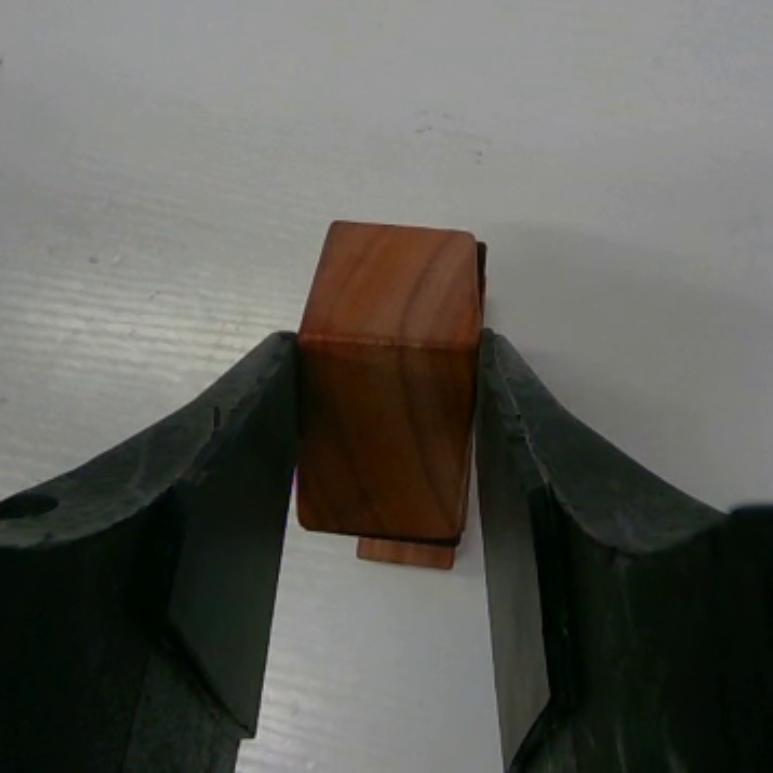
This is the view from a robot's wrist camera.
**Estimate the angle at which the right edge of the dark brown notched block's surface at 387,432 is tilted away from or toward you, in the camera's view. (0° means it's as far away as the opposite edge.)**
Toward me by 4°

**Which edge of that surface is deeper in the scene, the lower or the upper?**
The lower edge

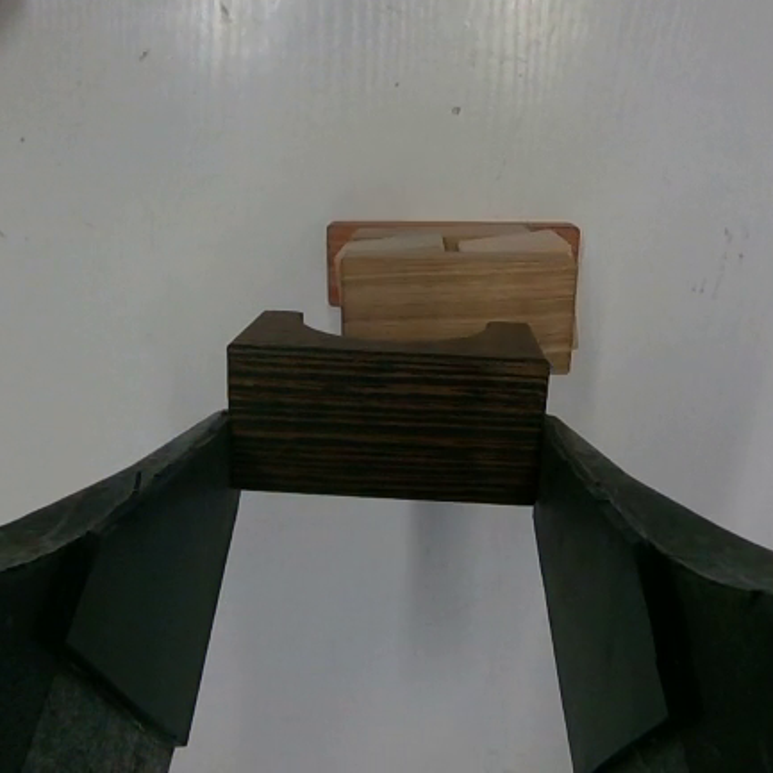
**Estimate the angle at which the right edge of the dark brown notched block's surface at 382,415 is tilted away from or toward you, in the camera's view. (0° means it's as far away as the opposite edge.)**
Toward me by 4°

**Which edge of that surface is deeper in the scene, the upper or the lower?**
The lower edge

